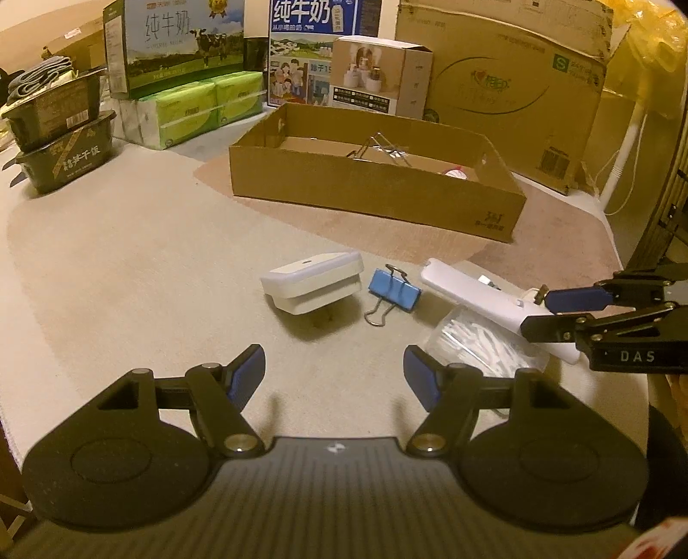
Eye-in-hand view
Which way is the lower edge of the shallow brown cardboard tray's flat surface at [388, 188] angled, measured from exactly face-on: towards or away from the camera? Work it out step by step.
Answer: Normal (right, down, forward): x=-0.14, y=0.70, z=-0.70
Result: Away
